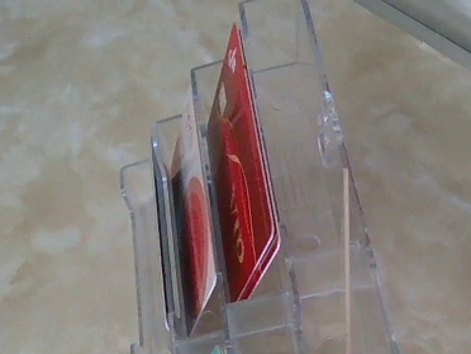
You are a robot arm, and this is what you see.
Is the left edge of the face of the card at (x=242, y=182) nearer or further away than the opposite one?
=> further away
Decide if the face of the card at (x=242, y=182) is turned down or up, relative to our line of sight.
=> up
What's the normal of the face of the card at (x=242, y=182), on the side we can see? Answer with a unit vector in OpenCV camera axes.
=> (-0.94, -0.12, -0.33)
